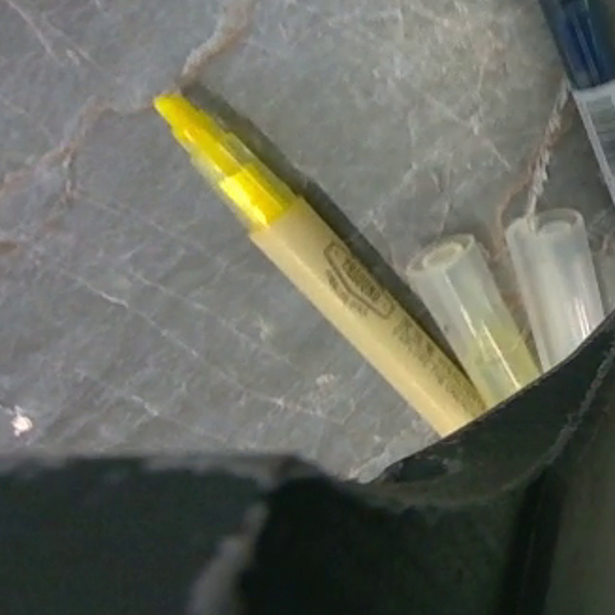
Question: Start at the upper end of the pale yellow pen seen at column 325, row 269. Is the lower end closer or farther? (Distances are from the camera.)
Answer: farther

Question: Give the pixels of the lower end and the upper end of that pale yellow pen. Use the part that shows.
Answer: column 467, row 424 and column 165, row 93

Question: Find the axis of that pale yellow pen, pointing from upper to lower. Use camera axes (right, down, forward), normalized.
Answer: (0.64, 0.75, 0.20)

